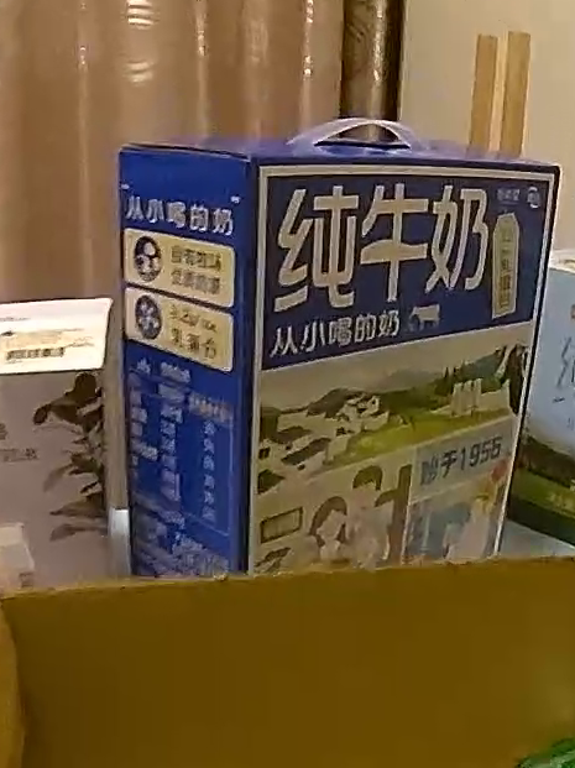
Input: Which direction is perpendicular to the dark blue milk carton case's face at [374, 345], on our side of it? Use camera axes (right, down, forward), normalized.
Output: [0.67, 0.25, -0.70]
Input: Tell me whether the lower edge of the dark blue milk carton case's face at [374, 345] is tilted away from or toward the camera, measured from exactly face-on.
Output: away
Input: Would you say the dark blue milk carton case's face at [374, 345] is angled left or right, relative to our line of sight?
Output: right
